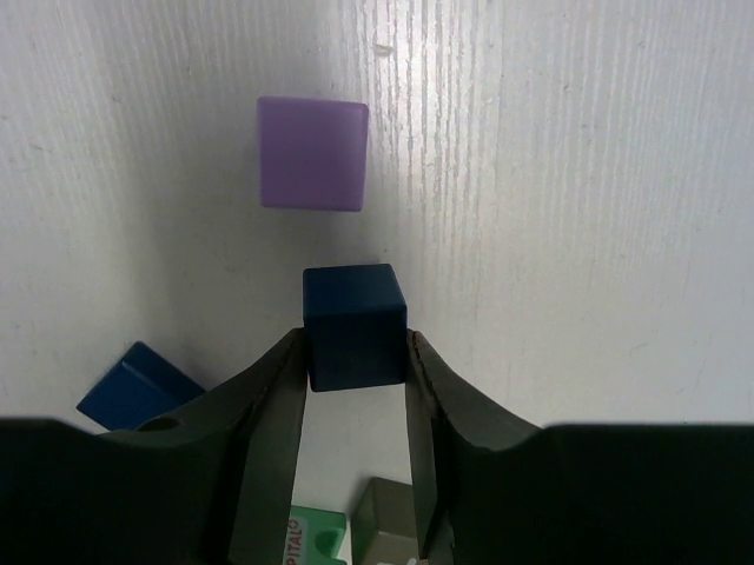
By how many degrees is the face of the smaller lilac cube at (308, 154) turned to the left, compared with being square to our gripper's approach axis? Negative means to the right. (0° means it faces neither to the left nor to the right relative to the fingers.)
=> -7
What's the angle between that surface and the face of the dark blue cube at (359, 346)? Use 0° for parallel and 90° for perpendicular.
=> 4 degrees.
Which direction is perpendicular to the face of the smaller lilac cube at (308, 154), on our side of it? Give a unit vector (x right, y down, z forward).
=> (0.11, 0.35, -0.93)
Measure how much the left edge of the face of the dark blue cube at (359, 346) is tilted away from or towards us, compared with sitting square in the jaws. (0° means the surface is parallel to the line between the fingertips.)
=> Towards by 8 degrees.
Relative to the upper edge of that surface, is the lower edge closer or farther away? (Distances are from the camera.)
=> Farther away.
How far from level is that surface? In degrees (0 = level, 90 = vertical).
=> 5 degrees.
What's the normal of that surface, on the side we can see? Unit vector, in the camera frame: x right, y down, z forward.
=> (0.14, 0.41, -0.90)
